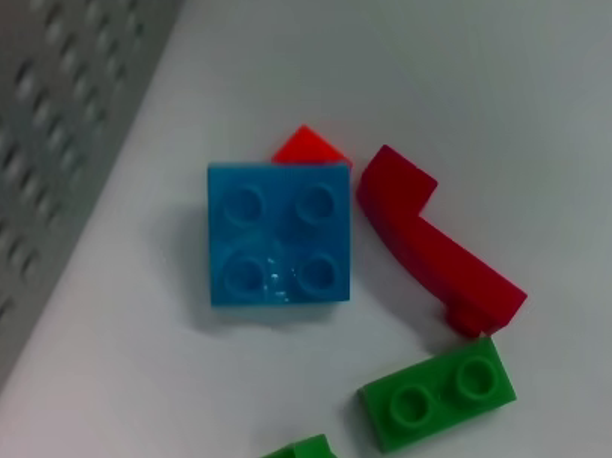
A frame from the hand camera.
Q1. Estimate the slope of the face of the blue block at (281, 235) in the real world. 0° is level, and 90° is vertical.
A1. 20 degrees

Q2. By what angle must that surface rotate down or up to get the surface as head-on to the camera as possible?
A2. turn it 5 degrees up

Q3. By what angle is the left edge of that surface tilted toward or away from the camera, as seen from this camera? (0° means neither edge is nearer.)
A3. 3 degrees toward

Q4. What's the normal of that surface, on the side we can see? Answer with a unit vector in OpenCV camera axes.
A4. (0.07, 0.09, -0.99)

